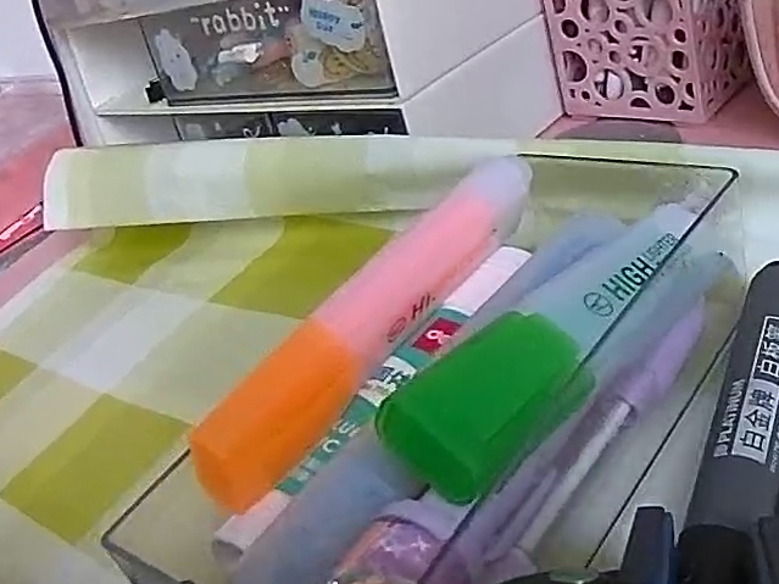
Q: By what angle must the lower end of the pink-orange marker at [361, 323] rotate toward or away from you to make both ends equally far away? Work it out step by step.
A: Ends: lower [204, 490]; upper [526, 163]
Axis, upper to lower (right, down, forward): x=-0.58, y=0.56, z=-0.59
Result: turn it away from me by 36 degrees
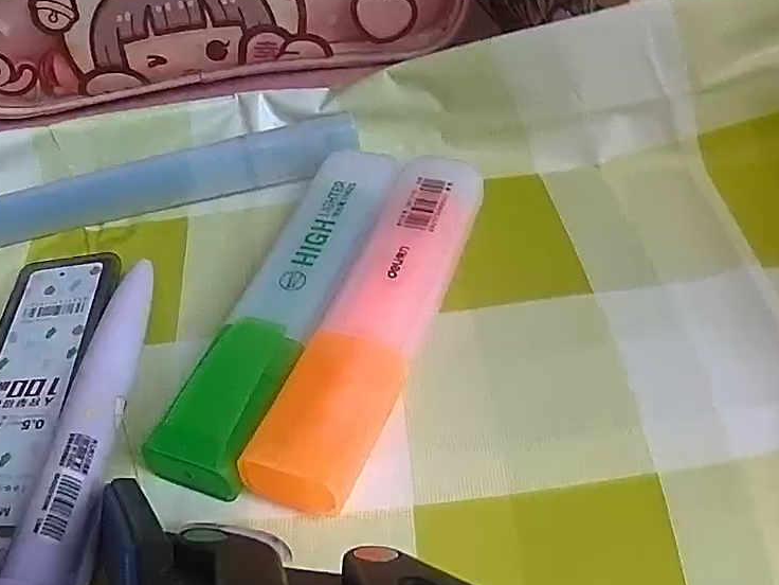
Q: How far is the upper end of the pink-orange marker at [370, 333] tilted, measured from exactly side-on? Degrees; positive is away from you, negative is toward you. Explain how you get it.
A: Ends: upper [451, 155]; lower [277, 507]
Axis, lower to upper (right, down, forward): x=0.33, y=-0.66, z=0.68
Result: 42
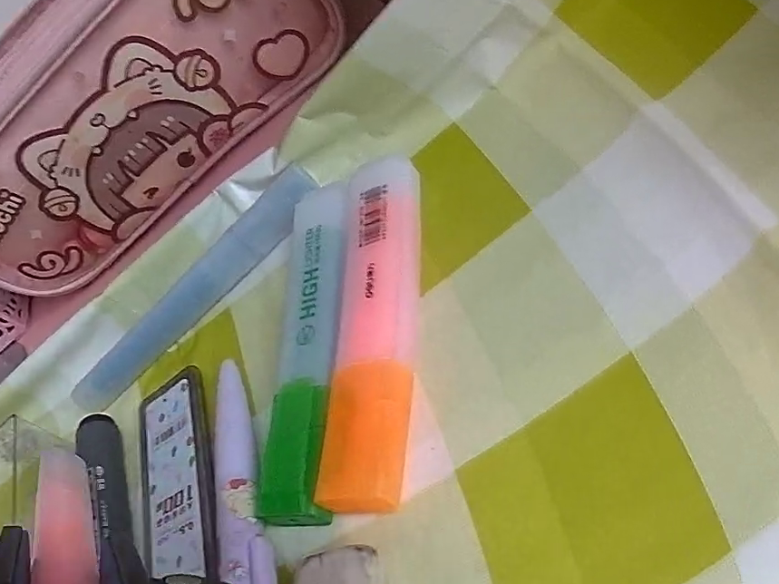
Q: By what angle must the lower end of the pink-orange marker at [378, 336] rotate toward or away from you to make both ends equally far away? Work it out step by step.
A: Ends: lower [355, 515]; upper [385, 157]
Axis, upper to lower (right, down, forward): x=-0.06, y=0.85, z=-0.53
Result: turn it away from me by 30 degrees
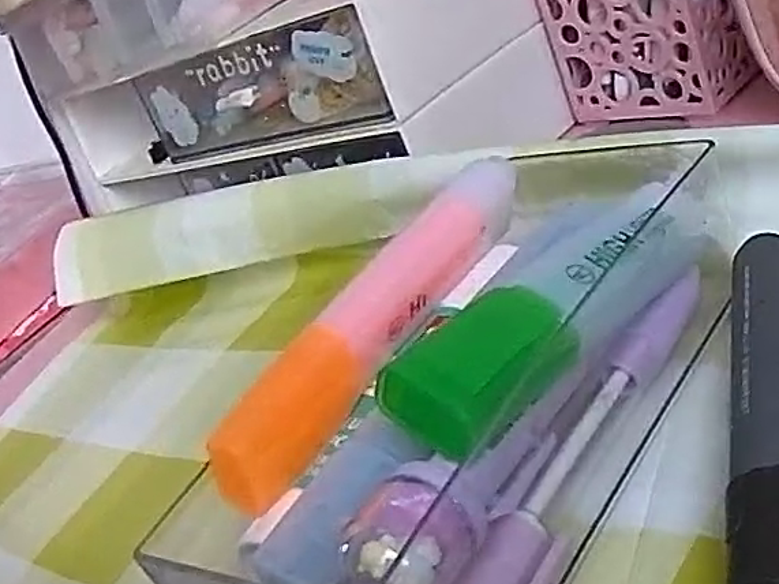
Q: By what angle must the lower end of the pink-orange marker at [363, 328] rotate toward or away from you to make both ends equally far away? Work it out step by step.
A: Ends: lower [223, 495]; upper [514, 169]
Axis, upper to lower (right, down, forward): x=-0.55, y=0.58, z=-0.61
Result: turn it away from me by 37 degrees
